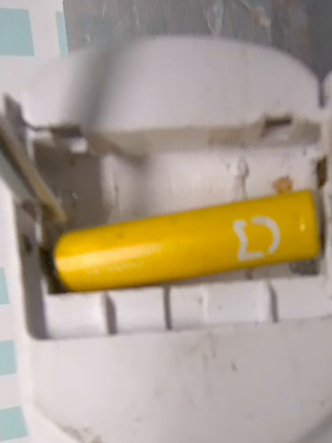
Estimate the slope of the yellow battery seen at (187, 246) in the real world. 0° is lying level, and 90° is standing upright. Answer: 66°
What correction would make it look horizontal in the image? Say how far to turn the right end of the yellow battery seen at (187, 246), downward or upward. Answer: turn it 11° downward
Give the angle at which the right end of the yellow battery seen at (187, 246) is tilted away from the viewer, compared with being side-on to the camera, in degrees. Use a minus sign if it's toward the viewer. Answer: -5
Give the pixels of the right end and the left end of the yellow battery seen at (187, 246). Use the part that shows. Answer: (318, 221) and (56, 271)
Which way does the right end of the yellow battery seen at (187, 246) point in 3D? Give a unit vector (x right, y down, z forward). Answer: [0.98, -0.18, -0.11]
